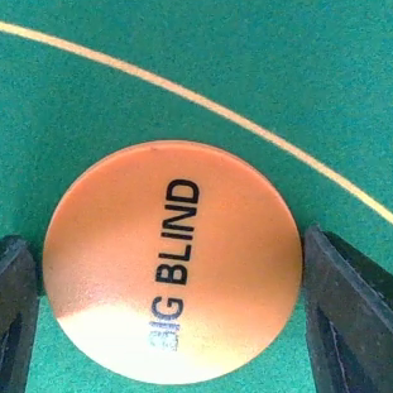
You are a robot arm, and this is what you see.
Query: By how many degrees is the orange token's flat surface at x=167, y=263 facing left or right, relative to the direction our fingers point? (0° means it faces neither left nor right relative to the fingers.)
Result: Right by 1°.
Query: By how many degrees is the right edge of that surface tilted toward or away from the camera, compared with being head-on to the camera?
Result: Away by 1°.
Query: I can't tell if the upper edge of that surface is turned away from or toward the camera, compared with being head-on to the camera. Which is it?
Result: Toward.
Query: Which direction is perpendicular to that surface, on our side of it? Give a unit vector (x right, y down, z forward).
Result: (0.07, 0.33, -0.94)
